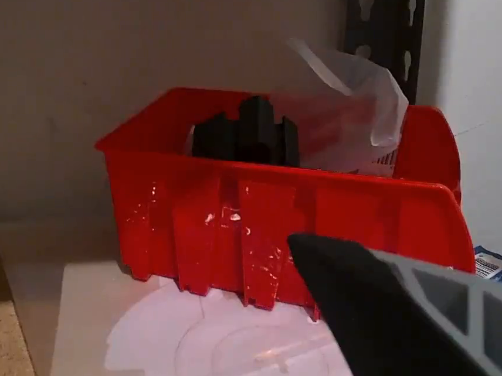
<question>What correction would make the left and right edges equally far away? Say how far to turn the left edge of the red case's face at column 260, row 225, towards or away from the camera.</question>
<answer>Turn it towards the camera by 16°</answer>
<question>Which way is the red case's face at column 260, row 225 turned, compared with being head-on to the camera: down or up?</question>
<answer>Down</answer>
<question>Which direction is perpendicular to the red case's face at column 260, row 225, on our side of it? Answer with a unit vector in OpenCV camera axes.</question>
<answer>(-0.23, 0.55, -0.81)</answer>
